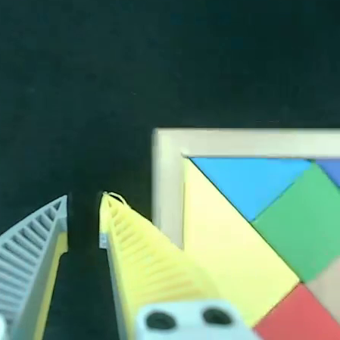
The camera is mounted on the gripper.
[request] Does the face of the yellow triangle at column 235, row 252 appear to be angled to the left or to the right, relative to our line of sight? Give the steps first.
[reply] Normal (right, down, forward): [0.30, 0.08, -0.95]
Result: right
